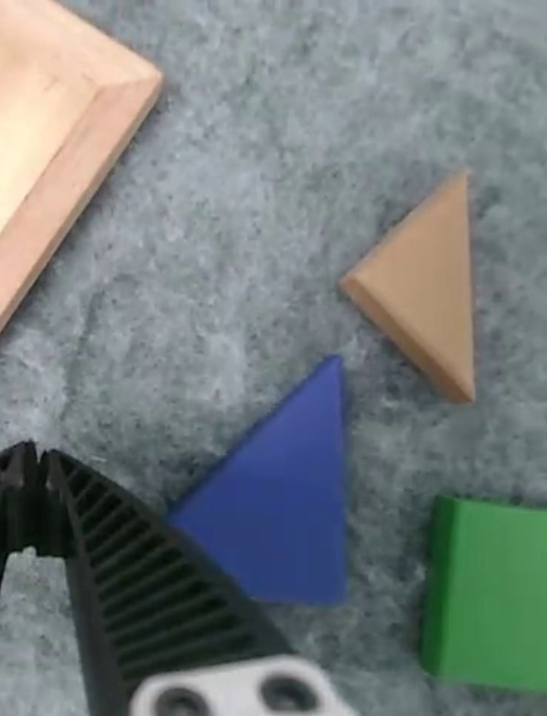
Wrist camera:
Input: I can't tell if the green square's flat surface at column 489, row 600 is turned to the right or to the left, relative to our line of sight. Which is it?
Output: Right
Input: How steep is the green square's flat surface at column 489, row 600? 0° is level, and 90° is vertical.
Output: 2 deg
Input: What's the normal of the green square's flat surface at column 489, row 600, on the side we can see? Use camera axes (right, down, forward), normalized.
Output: x=0.27, y=-0.05, z=-0.96
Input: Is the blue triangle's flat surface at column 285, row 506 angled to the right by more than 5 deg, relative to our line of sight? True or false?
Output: True
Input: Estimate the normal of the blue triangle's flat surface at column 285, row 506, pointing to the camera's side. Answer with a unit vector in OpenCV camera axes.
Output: x=0.27, y=-0.06, z=-0.96
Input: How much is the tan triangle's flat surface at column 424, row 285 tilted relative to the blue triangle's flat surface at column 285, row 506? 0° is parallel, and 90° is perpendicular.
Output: 6 deg
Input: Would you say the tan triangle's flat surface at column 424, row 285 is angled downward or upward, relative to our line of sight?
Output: Up
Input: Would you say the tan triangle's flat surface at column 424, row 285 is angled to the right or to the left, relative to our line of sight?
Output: Right
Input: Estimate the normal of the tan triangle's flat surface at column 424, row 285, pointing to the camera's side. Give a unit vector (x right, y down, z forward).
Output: x=0.35, y=-0.11, z=-0.93
